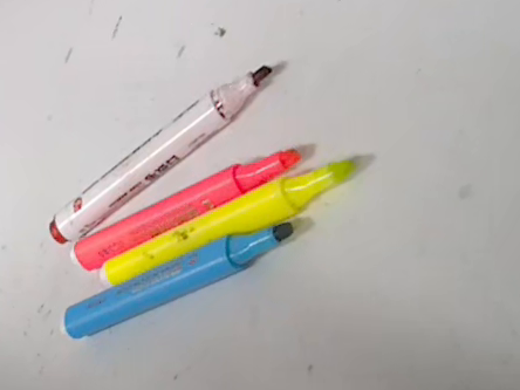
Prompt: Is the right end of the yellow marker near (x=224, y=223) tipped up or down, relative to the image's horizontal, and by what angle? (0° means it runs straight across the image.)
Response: up by 23°

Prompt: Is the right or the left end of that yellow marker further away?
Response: left

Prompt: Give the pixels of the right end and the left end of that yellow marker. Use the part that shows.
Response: (x=355, y=167) and (x=103, y=274)

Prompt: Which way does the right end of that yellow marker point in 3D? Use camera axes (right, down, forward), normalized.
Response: [0.85, -0.34, -0.40]

